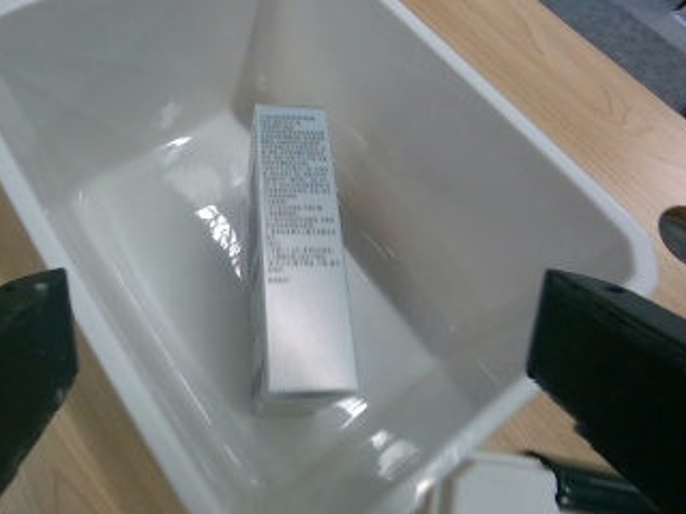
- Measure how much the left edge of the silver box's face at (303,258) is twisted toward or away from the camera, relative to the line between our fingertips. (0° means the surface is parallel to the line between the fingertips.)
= 3° toward.
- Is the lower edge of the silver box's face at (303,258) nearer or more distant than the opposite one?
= Nearer.
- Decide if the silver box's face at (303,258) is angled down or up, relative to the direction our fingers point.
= Up.
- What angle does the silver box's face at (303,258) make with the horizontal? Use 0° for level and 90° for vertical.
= 1°.
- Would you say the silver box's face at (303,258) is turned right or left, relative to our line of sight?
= Right.
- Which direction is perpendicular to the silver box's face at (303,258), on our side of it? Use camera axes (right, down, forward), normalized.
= (0.23, -0.38, -0.90)
